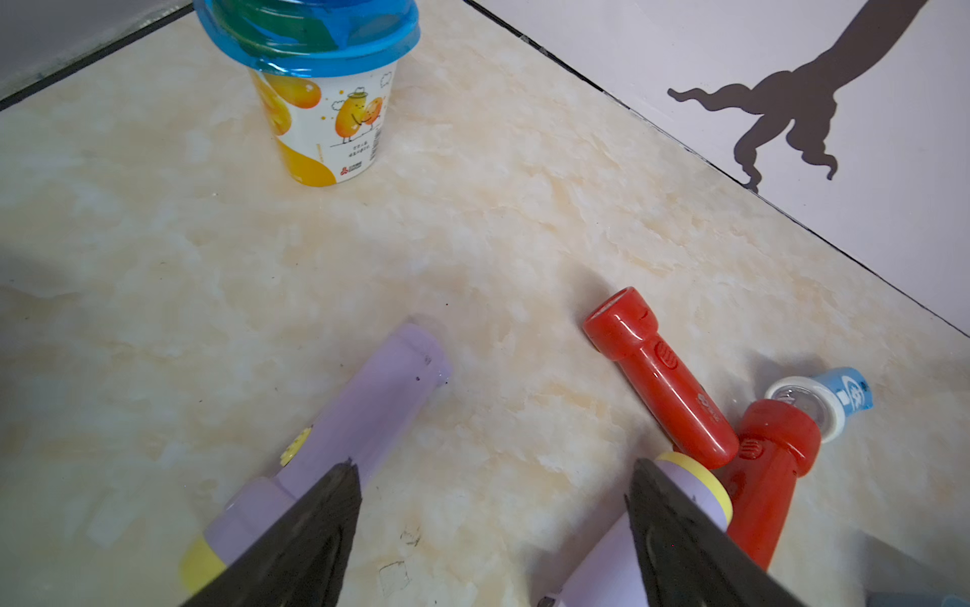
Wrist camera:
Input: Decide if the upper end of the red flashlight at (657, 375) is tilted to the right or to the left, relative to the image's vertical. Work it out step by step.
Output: Ends: upper (604, 302); lower (722, 466)
Result: Left
